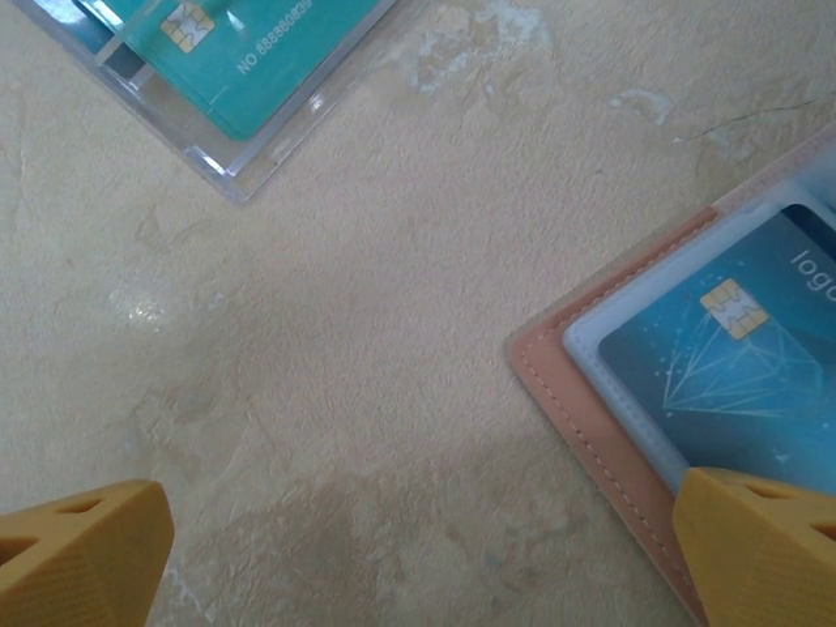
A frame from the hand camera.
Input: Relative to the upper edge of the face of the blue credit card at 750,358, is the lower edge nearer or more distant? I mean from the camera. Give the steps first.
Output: Normal (right, down, forward): (-0.21, -0.24, -0.95)
Result: Nearer.
